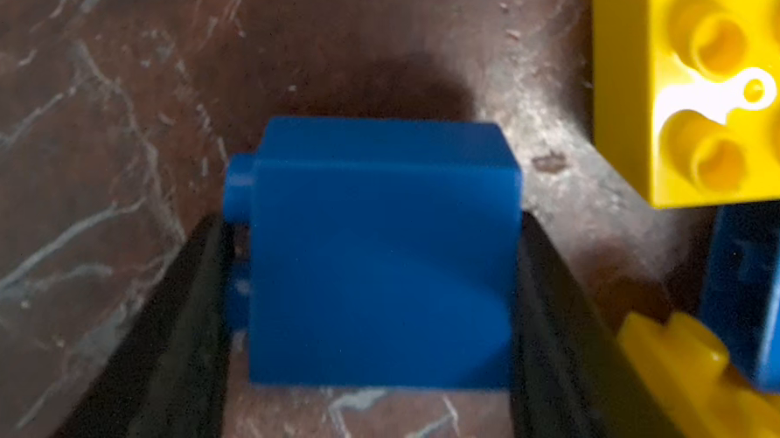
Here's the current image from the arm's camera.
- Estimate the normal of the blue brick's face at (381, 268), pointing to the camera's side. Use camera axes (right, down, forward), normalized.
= x=0.04, y=0.46, z=-0.89
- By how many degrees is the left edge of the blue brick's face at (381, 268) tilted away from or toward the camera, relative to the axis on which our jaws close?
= 0 degrees.
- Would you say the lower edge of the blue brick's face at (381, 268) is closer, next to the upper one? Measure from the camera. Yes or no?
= No.
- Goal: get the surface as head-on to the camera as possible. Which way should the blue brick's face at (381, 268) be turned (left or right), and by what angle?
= Turn it 1 degree left.
